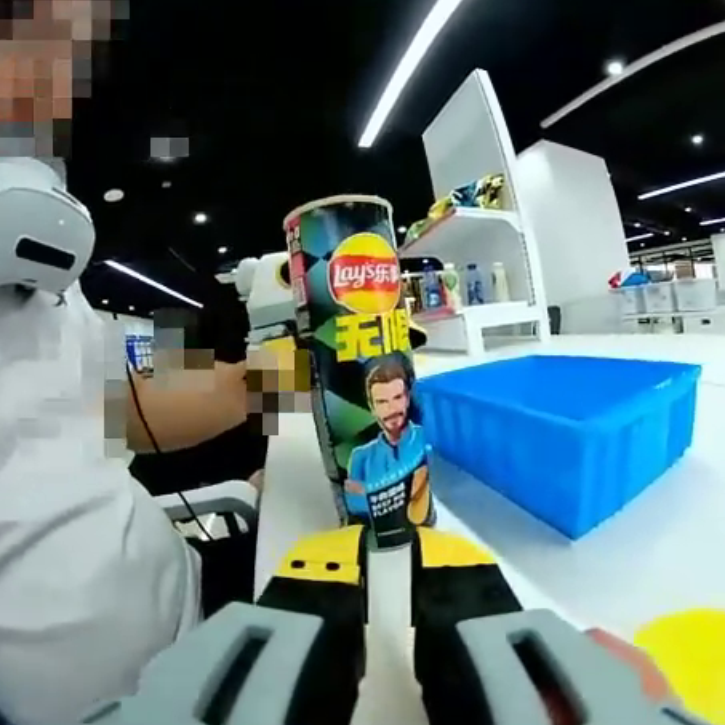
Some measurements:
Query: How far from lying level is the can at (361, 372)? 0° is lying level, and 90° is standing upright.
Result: 88 degrees
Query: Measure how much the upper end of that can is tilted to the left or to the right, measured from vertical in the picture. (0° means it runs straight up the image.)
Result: To the left by 10 degrees
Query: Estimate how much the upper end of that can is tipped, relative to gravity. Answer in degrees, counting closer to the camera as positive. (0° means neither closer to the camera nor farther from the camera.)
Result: -2
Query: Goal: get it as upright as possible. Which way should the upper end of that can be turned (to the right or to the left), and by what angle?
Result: 0 degrees
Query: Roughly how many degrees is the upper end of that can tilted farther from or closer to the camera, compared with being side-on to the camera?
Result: Closer to the camera by 7 degrees
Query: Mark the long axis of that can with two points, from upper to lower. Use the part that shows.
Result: (333, 197) and (395, 547)
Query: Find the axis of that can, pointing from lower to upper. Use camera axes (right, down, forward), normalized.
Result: x=-0.17, y=-0.98, z=-0.06
